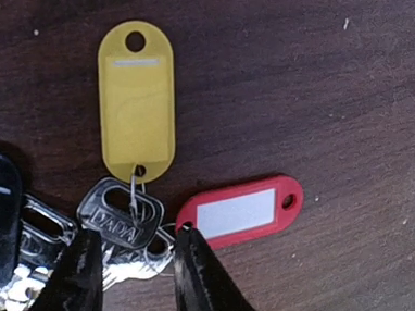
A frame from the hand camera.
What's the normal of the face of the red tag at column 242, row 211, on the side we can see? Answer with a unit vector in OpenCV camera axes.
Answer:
[0.37, 0.25, -0.89]
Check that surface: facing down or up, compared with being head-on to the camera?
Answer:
Down.
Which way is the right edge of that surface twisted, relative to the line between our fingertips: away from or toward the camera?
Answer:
Away from the camera.
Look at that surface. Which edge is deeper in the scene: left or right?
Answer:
The right edge.
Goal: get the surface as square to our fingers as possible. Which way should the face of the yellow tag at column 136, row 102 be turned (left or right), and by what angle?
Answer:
Turn it left by 8°.
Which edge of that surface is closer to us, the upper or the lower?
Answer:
The upper edge.
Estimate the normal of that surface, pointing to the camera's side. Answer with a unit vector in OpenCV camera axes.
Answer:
[0.31, 0.28, -0.91]
